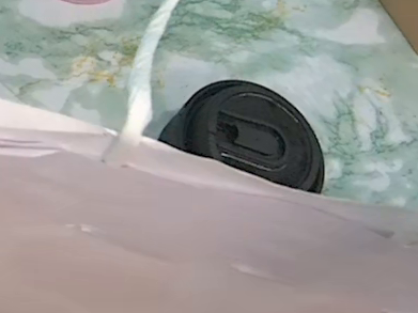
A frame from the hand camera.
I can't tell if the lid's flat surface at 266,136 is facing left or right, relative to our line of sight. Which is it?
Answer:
right
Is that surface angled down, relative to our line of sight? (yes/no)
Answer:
no
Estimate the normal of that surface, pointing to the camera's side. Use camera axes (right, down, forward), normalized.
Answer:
(0.44, -0.43, -0.79)
